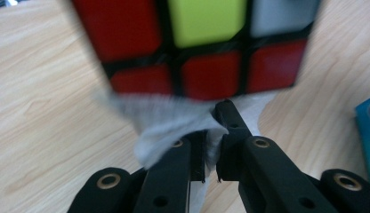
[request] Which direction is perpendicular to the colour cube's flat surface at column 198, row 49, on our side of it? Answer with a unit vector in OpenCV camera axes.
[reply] x=0.12, y=0.67, z=-0.74
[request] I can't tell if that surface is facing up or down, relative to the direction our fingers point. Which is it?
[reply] Down.
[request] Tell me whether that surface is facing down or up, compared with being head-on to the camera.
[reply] Down.
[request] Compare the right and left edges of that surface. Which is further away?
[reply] Right.
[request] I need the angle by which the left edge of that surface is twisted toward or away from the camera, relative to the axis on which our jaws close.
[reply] 7 degrees toward.
